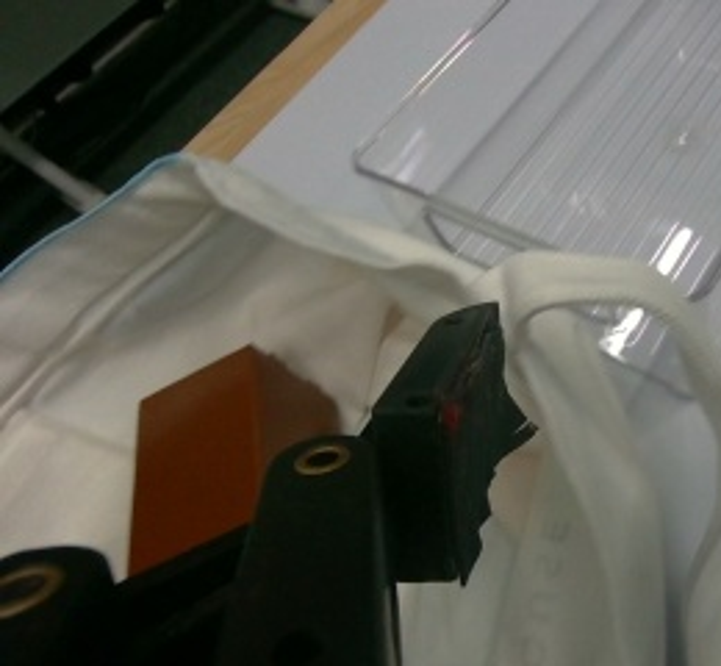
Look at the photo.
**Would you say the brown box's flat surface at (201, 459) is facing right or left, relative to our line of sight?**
Left

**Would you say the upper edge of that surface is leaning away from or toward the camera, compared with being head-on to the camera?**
Away

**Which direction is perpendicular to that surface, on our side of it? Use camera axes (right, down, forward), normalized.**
x=-0.51, y=-0.48, z=-0.71

